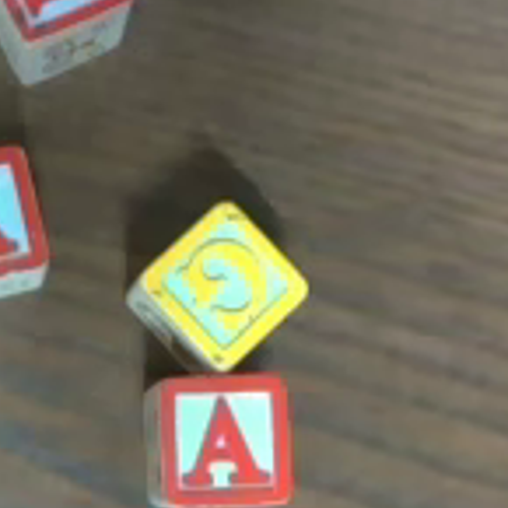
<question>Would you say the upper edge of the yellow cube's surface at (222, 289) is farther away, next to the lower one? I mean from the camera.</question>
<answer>yes</answer>
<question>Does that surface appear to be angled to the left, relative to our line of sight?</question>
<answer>no</answer>
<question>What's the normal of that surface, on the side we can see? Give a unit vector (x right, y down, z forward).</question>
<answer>(0.21, -0.18, -0.96)</answer>
